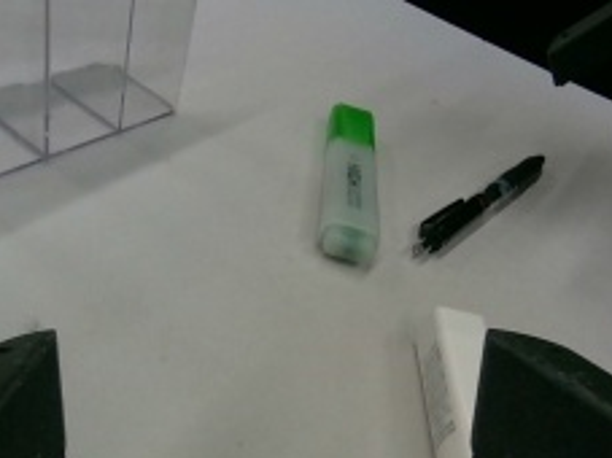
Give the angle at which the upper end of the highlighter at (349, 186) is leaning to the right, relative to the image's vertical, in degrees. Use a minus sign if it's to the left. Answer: -1
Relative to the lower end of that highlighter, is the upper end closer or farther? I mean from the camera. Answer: farther
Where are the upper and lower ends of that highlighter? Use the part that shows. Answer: (347, 103) and (351, 265)
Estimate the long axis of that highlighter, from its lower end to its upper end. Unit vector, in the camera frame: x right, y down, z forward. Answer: [0.03, -0.60, 0.80]
